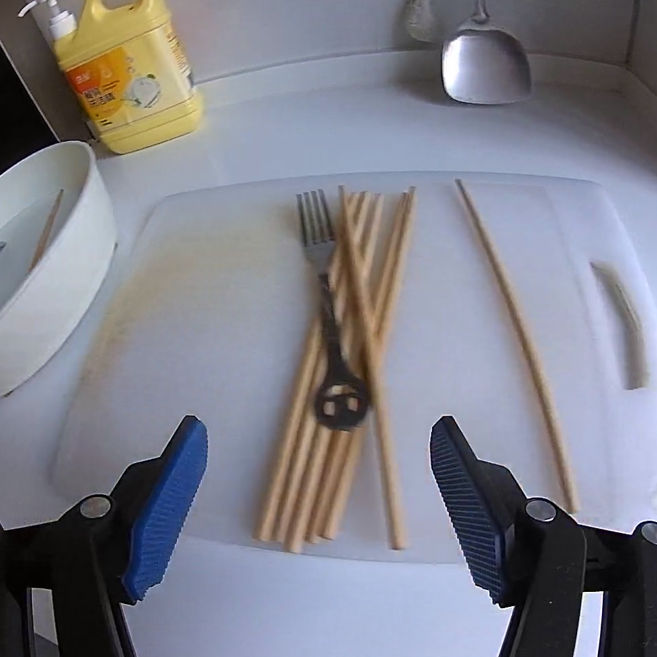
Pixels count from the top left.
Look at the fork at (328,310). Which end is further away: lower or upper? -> upper
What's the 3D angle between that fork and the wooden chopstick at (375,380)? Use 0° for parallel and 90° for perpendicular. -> 4 deg
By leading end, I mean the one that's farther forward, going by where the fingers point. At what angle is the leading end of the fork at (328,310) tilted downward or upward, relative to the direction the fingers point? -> 39 deg up
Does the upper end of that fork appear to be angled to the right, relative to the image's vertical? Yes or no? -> no
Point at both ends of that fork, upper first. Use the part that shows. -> (310,191) and (345,429)
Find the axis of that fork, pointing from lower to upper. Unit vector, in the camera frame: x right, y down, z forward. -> (-0.12, -0.80, 0.58)
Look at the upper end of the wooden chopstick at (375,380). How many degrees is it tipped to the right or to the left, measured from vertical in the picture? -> 9 deg left
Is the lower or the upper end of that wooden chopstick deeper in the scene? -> upper
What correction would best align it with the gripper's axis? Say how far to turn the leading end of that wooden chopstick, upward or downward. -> turn it 43 deg down
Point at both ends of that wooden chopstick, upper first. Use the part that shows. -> (344,211) and (400,549)
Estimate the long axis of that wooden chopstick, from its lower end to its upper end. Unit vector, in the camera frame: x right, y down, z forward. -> (-0.10, -0.85, 0.52)
